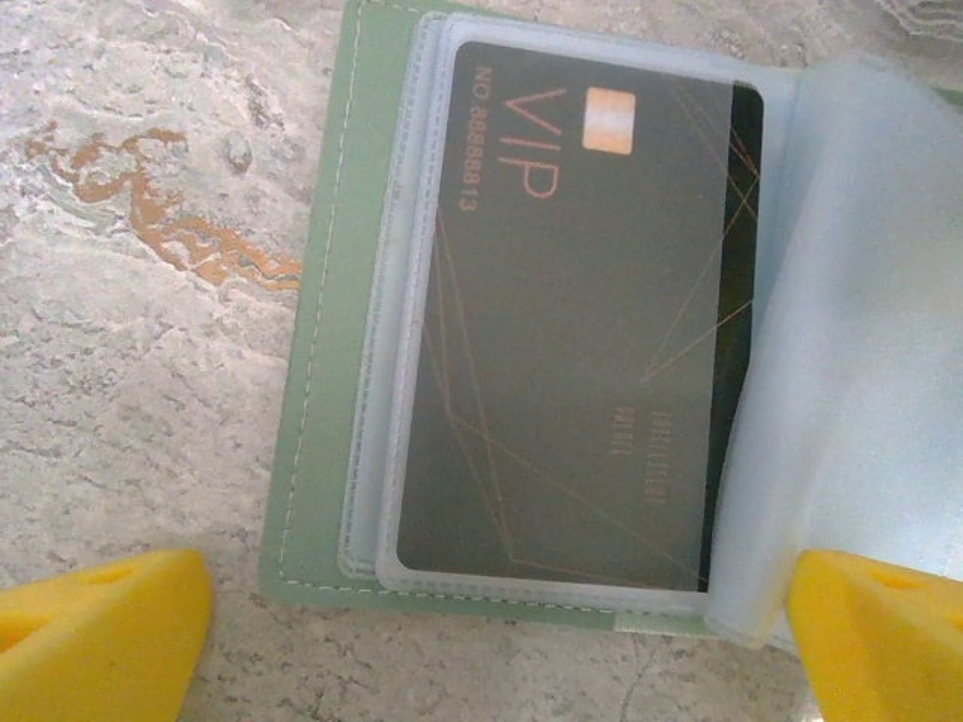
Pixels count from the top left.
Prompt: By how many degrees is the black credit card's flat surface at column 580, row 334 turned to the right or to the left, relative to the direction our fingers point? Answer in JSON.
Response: {"direction": "right", "degrees": 5}

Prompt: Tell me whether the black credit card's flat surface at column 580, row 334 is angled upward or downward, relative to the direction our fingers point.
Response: Up

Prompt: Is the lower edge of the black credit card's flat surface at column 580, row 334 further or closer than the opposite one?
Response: Closer

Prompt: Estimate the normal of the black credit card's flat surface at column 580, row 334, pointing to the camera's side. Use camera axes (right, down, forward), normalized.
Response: x=0.05, y=-0.11, z=-0.99

